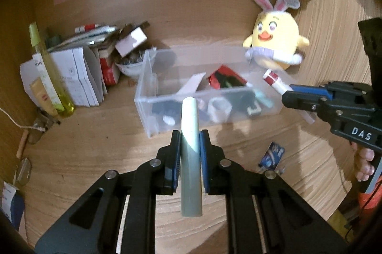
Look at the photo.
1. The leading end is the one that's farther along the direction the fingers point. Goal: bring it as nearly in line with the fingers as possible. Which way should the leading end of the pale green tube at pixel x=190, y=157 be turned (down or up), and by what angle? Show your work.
Ends: upper x=189, y=97; lower x=191, y=216
Axis, lower to upper (right, down, forward): (-0.02, -0.92, 0.40)
Fingers: (-0.01, -0.45, 0.89)
Result: turn it 40 deg down
